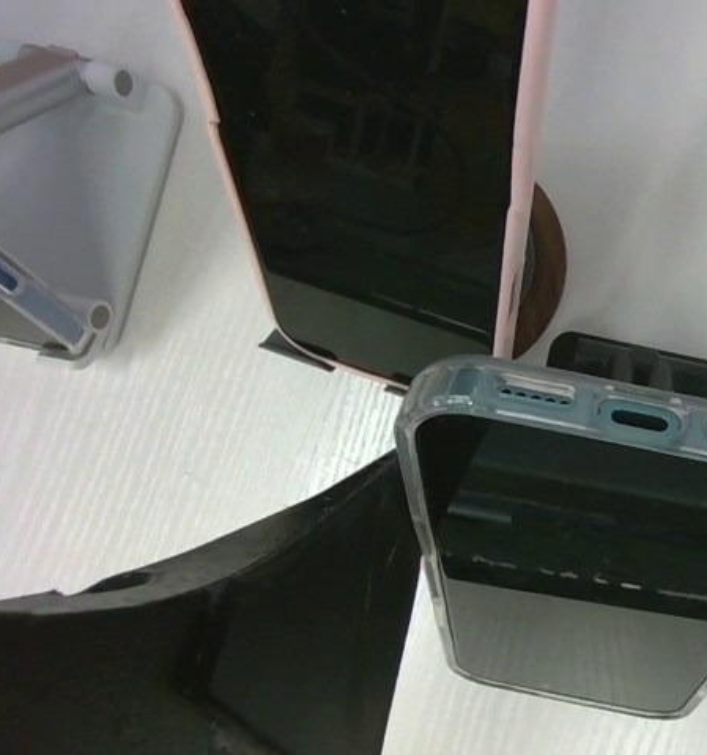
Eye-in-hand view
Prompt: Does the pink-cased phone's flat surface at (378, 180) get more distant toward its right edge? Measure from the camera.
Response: No.

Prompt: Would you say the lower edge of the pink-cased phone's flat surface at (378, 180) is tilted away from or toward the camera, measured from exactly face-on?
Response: Away.

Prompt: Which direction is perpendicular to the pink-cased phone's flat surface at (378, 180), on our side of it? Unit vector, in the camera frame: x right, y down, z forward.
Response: x=-0.46, y=0.73, z=-0.50

